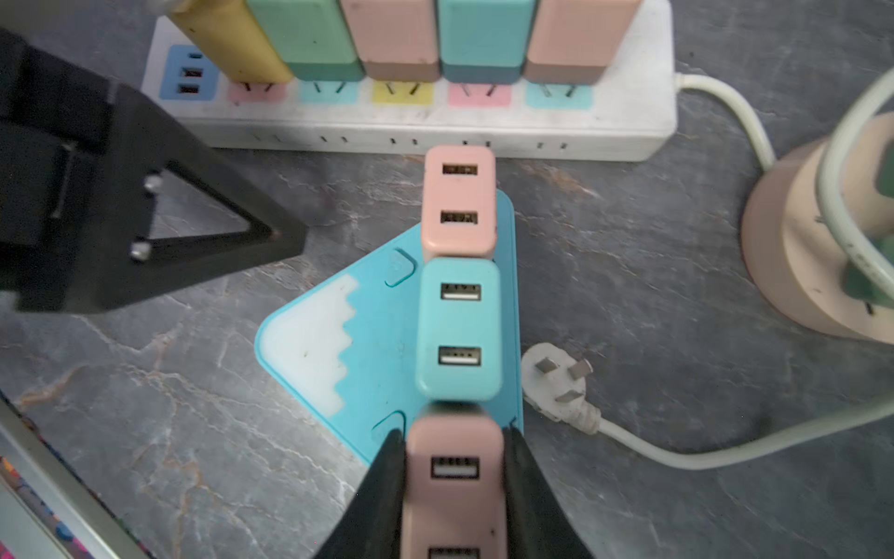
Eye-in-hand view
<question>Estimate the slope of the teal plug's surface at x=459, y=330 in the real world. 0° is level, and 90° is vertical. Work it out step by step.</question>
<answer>Normal (right, down, forward): [0.05, -0.27, -0.96]
Up: [-0.06, -0.14, -0.99]
Result: 10°</answer>
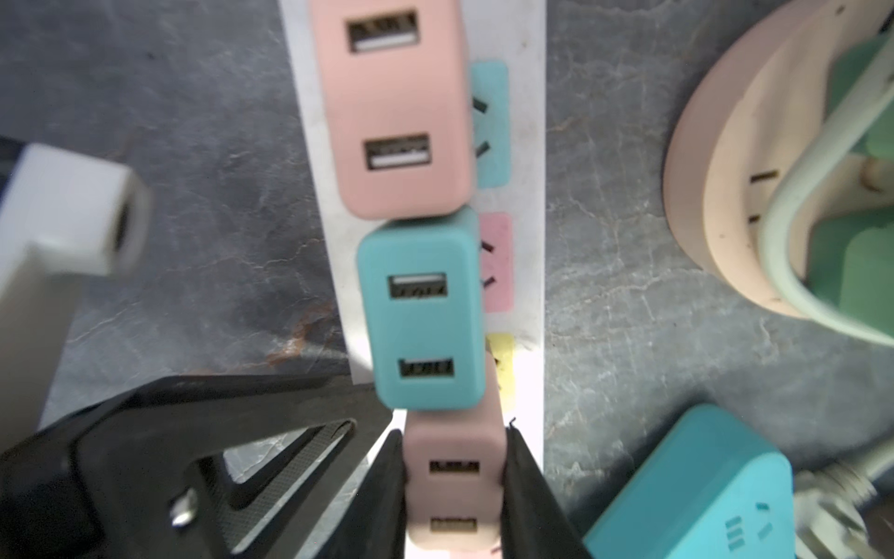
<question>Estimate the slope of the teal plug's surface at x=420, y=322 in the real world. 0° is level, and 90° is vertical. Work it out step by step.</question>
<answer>Normal (right, down, forward): [-0.05, 0.29, -0.96]
Up: [-0.04, 0.31, -0.95]
Result: 2°</answer>
